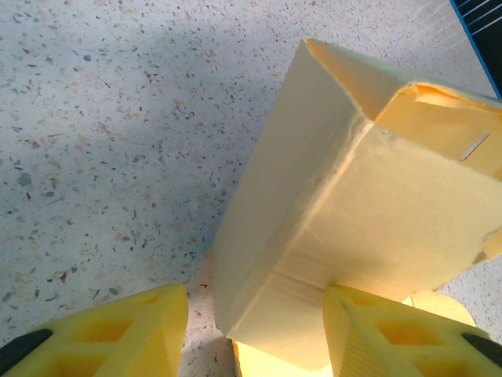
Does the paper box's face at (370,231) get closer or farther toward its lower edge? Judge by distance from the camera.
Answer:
Farther
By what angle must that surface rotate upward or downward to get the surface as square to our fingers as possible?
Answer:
Turn it 8° up
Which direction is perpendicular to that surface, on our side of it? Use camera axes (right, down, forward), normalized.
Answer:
(-0.04, 0.57, -0.82)
